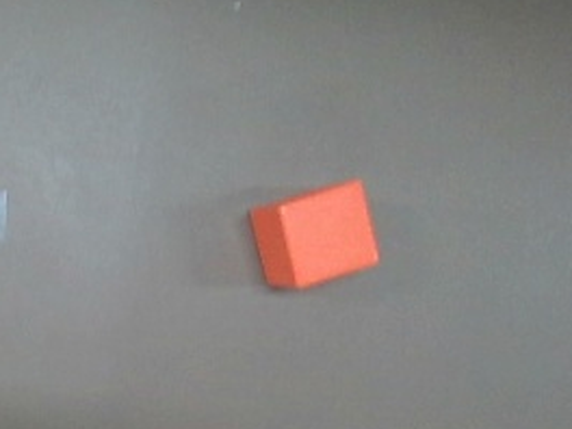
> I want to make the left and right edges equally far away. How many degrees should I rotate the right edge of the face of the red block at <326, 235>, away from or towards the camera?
turn it 24° towards the camera
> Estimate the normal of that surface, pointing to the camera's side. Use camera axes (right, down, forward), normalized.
[0.38, -0.02, -0.93]
